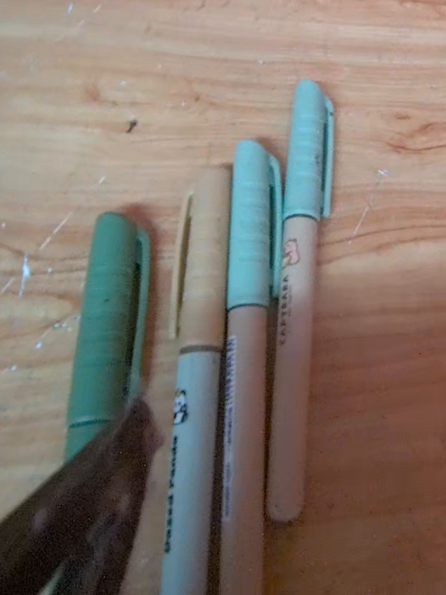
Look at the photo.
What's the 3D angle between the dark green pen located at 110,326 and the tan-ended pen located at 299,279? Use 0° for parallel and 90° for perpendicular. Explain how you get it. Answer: Ends: upper 124,213; lower 94,456
Axis, lower to upper (right, down, forward): [-0.03, -0.95, 0.31]
Other ends: upper 317,81; lower 278,521
Other axis, lower to upper: [0.13, -0.96, 0.27]
Result: 9°
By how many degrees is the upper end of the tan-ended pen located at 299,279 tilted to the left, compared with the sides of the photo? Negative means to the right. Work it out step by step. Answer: Ends: upper 317,81; lower 278,521
Result: -5
